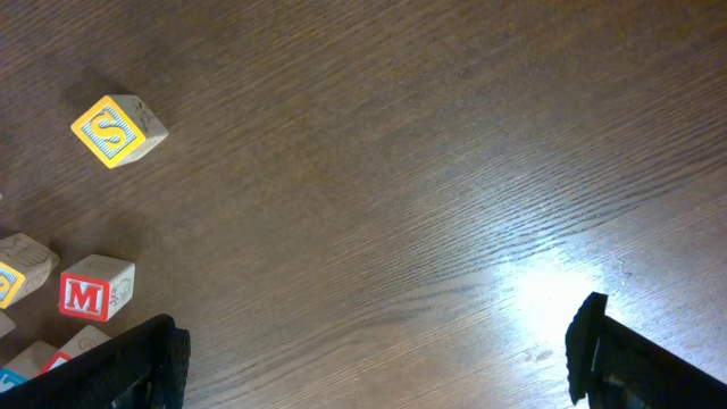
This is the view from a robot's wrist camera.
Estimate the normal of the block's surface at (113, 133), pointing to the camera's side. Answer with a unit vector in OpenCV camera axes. [0.10, 0.24, -0.96]
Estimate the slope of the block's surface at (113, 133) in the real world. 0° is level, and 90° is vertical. 4°
